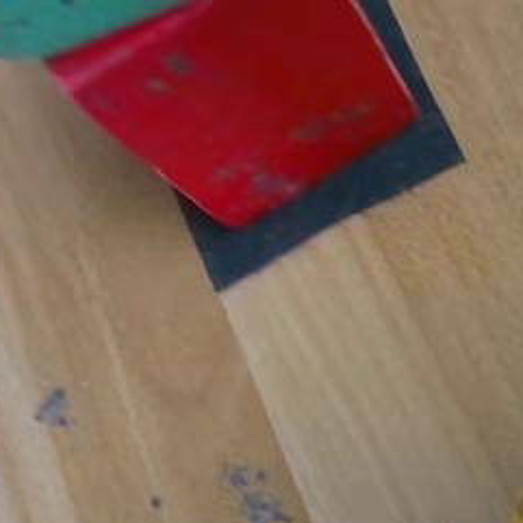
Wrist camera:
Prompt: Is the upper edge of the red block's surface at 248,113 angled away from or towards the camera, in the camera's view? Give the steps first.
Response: Normal (right, down, forward): [0.37, 0.76, -0.54]
Result: Towards the camera.

